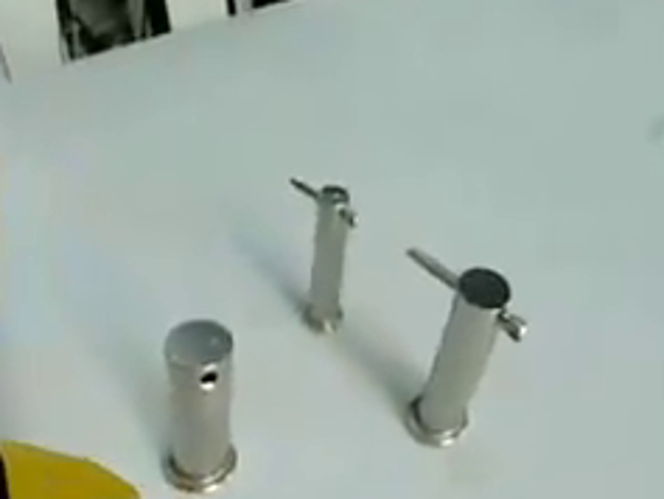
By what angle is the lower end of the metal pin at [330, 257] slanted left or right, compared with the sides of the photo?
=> Left by 6°
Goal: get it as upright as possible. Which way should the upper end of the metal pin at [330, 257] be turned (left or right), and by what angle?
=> 0°
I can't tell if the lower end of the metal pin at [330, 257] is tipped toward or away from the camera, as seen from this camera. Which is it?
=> Away
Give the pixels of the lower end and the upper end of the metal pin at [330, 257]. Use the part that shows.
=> [320, 332] and [336, 182]
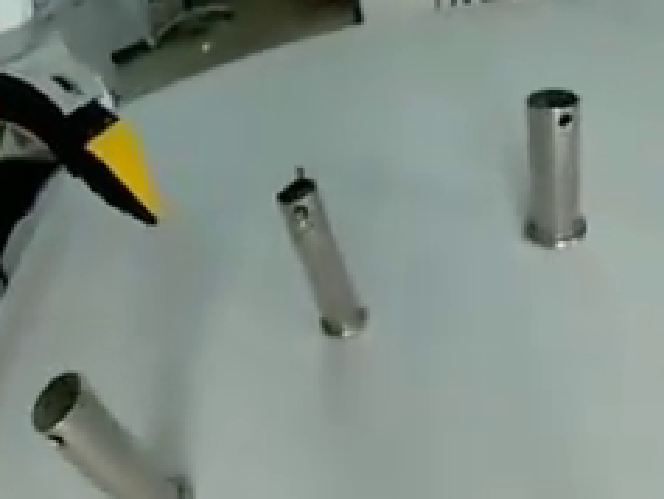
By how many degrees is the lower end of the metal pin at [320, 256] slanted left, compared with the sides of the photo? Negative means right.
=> -21
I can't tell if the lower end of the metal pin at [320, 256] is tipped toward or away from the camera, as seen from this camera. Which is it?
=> Away
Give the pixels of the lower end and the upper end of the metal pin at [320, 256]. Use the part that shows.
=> [351, 335] and [290, 176]
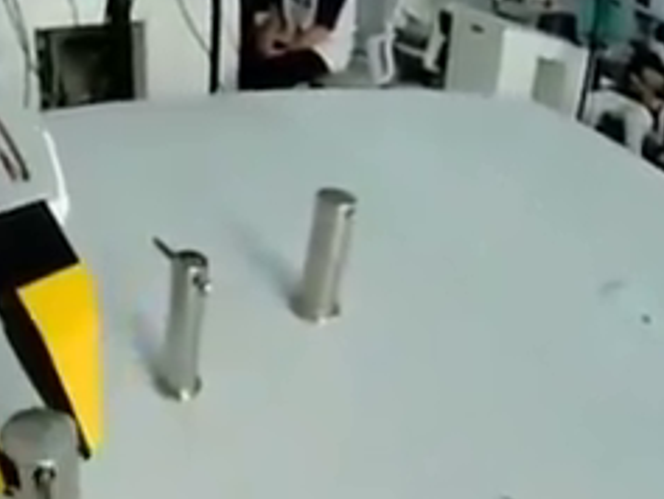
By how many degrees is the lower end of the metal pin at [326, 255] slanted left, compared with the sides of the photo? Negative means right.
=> 11
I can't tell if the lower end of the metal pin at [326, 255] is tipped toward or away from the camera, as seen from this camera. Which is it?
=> Away
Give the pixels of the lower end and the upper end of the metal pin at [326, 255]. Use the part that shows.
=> [311, 321] and [338, 189]
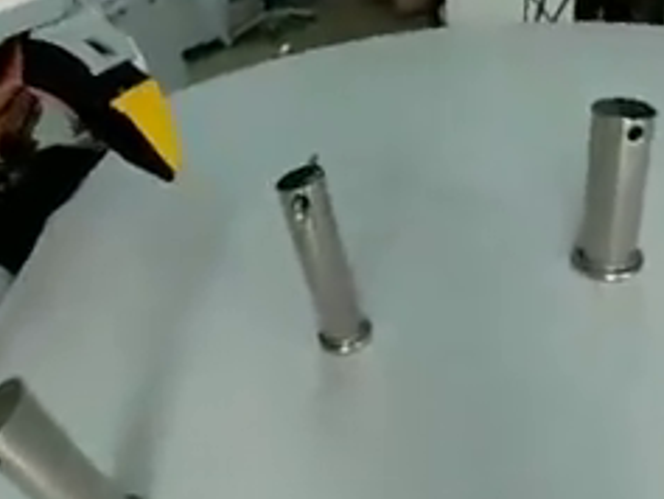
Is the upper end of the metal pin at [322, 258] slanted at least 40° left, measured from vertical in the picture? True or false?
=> False
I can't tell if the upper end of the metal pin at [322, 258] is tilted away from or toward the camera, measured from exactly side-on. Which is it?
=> Toward
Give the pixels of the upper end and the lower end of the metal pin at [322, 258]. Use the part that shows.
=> [296, 164] and [351, 352]
